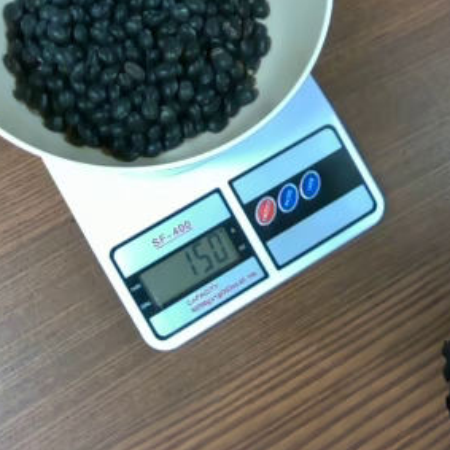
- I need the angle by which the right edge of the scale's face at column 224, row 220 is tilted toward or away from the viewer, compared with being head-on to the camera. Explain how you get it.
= Normal (right, down, forward): [0.14, 0.02, -0.99]
Result: 8 degrees away
